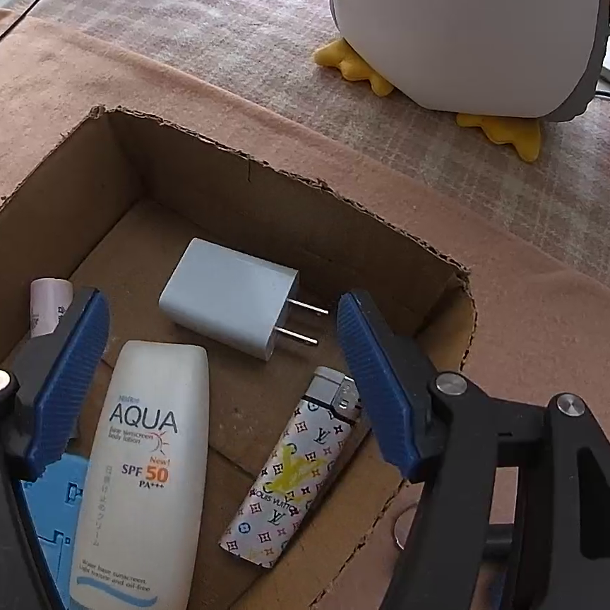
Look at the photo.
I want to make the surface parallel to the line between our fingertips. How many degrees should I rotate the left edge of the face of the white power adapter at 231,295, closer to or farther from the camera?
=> Turn it 11 degrees closer to the camera.
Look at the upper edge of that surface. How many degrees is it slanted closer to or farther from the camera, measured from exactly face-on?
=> 20 degrees farther from the camera.
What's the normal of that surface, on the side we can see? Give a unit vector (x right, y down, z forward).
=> (-0.02, -0.31, -0.95)
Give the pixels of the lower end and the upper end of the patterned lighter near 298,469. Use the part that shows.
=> 244,559 and 346,374
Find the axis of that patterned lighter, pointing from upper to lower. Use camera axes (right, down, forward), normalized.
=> (-0.40, 0.87, -0.30)
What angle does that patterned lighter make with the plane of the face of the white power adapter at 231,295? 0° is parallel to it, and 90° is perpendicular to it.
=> 2 degrees.
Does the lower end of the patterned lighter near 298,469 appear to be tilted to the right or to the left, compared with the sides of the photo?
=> To the left.
